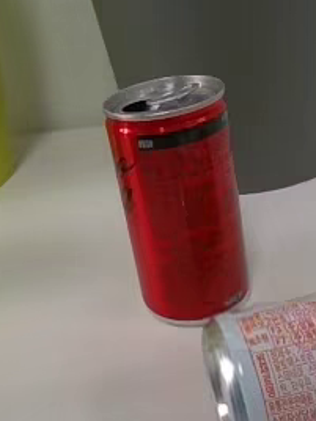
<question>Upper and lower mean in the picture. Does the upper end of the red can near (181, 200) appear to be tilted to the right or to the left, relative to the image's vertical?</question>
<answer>left</answer>
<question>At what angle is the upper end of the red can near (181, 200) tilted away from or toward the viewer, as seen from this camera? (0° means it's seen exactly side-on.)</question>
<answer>toward by 26 deg</answer>
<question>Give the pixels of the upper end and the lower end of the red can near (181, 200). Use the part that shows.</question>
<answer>(162, 78) and (200, 322)</answer>
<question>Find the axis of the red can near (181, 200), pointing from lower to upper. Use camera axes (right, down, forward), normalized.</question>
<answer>x=-0.15, y=-0.89, z=-0.43</answer>
